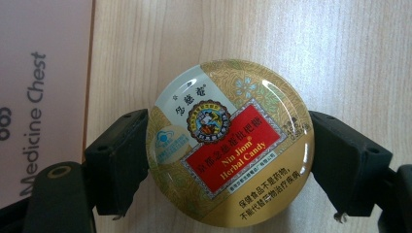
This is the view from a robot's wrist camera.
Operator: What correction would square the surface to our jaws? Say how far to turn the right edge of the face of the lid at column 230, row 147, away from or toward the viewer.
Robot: turn it away from the viewer by 5°
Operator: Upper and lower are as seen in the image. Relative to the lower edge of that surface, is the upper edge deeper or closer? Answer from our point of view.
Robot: closer
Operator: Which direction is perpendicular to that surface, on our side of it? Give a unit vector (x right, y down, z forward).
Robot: (-0.08, 0.07, -0.99)
